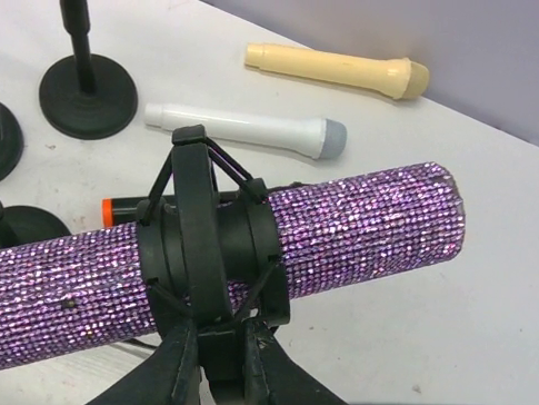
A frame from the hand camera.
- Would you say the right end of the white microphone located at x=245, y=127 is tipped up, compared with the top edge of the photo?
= nope
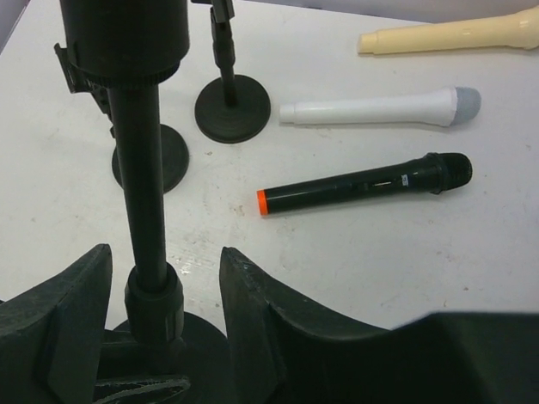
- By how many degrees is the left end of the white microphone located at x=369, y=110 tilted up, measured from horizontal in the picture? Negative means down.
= -2
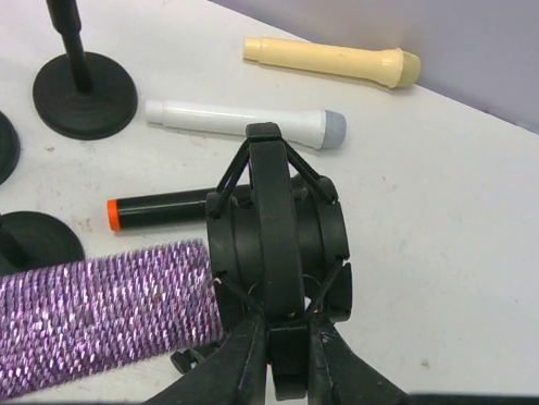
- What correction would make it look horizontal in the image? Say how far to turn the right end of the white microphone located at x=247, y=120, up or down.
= turn it 4° up
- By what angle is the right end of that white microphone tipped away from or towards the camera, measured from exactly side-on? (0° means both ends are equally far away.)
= 1° away
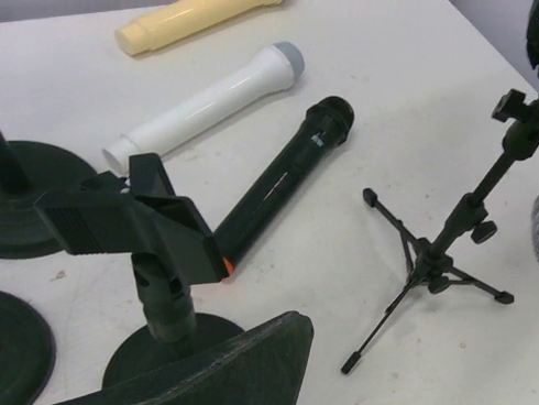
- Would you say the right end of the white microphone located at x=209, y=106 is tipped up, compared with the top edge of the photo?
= yep
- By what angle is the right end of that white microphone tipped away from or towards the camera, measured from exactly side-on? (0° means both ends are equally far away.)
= 26° away
